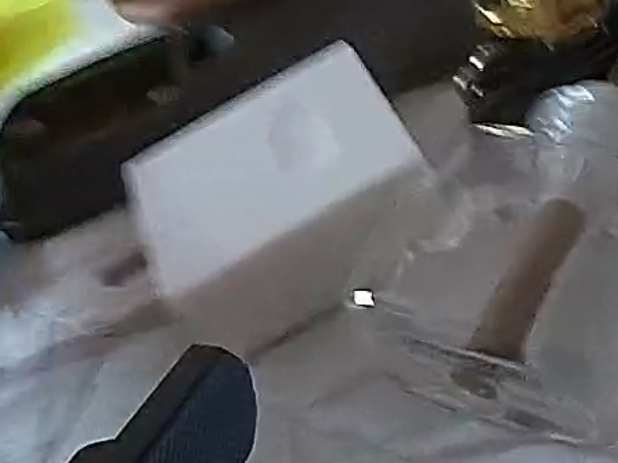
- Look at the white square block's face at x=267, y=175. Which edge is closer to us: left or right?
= right
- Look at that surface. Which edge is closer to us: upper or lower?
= lower
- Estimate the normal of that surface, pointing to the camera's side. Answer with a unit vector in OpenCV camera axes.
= (-0.37, -0.54, -0.75)
